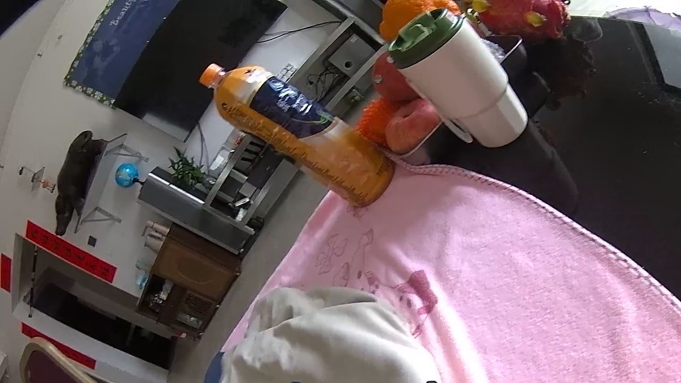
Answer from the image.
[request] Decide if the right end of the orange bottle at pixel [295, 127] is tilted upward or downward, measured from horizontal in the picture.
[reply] Down
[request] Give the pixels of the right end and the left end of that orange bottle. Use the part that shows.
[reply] [383, 191] and [204, 71]
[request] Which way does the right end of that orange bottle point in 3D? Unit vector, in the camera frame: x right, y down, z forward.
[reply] x=0.77, y=0.55, z=0.34
